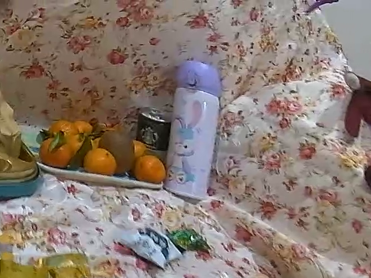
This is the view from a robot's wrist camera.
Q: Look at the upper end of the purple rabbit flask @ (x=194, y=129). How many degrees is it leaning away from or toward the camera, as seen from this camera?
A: Away from the camera by 3°
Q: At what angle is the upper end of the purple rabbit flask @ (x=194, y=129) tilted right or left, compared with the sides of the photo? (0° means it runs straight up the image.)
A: Right by 5°
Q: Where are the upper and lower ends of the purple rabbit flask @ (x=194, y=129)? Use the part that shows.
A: (x=198, y=62) and (x=185, y=197)
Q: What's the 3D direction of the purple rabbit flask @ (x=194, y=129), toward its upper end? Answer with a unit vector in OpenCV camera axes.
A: x=0.16, y=-0.99, z=0.02
